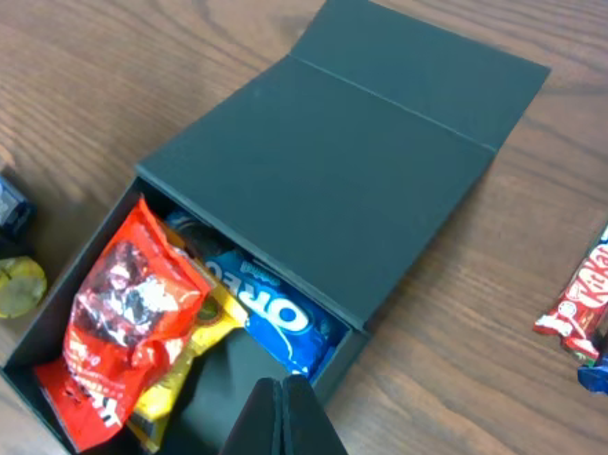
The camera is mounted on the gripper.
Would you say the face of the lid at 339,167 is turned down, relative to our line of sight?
nope
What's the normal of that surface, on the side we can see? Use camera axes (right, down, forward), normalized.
(0.03, -0.60, -0.80)
